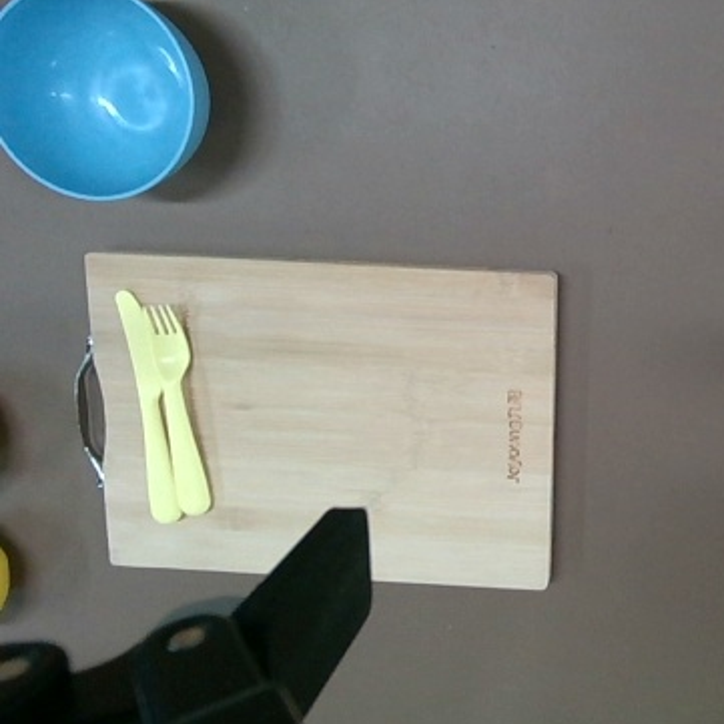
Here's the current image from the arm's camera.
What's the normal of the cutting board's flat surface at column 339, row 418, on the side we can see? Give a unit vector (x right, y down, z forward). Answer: x=-0.35, y=0.28, z=-0.89
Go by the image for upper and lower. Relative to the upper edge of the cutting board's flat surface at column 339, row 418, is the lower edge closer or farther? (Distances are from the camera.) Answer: farther
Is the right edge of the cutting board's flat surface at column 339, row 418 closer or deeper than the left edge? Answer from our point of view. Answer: closer
